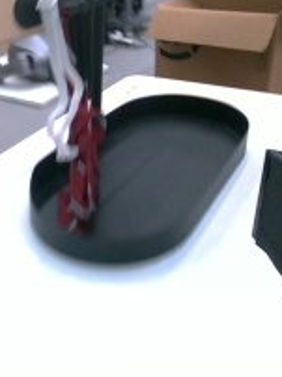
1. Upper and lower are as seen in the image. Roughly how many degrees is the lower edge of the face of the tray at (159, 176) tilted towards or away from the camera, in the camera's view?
57 degrees towards the camera
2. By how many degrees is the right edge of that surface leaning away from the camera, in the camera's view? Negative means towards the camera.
3
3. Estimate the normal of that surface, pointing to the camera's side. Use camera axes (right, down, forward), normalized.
(0.01, -0.82, -0.57)
